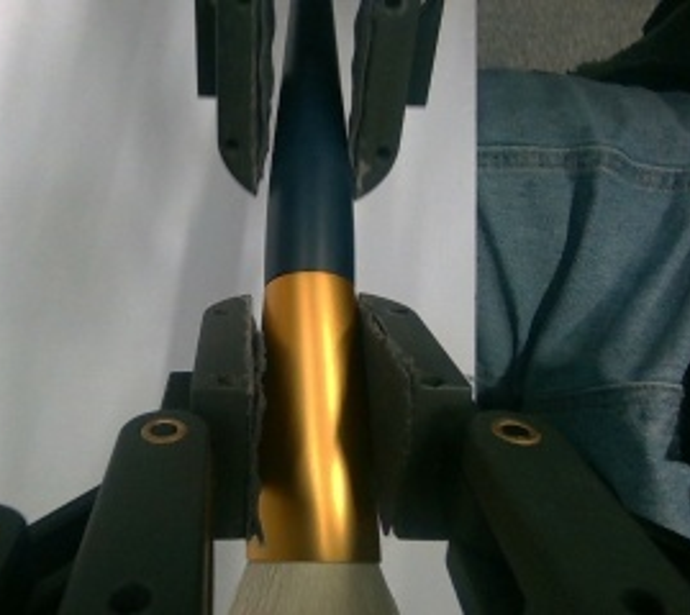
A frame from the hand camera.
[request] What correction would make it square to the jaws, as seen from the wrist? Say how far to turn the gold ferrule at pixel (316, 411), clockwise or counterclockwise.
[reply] turn it CCW by 3 degrees
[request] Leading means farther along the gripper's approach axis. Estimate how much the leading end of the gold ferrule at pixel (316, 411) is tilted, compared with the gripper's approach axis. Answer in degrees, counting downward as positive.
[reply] -49
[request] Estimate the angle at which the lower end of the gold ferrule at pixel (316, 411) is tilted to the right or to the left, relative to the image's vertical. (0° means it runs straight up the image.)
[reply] 0 degrees
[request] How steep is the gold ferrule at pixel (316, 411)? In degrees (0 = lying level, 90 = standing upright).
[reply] 10 degrees
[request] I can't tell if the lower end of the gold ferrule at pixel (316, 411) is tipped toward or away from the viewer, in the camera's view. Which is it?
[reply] toward
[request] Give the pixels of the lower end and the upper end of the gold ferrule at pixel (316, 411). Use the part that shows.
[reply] (317, 561) and (316, 272)
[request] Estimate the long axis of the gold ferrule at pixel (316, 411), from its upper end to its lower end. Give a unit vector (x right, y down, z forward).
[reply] x=0.02, y=0.92, z=-0.40
